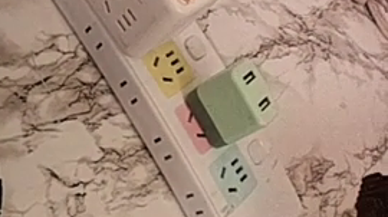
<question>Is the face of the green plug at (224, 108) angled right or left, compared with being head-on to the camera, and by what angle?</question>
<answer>Left by 34 degrees</answer>
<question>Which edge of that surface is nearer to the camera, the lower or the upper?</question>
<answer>Upper</answer>
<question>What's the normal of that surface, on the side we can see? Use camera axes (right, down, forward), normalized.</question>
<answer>[-0.56, 0.40, -0.73]</answer>
